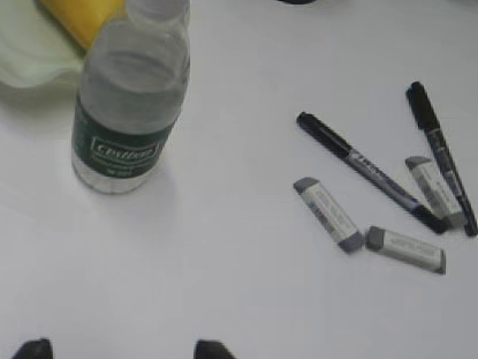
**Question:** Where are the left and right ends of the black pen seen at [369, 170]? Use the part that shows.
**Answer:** [300, 114] and [444, 231]

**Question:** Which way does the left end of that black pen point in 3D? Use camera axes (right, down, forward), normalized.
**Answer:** [-0.75, -0.66, 0.07]

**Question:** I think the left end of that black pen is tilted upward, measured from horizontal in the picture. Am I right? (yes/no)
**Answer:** Yes

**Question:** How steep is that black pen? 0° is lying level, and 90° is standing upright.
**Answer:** 1°

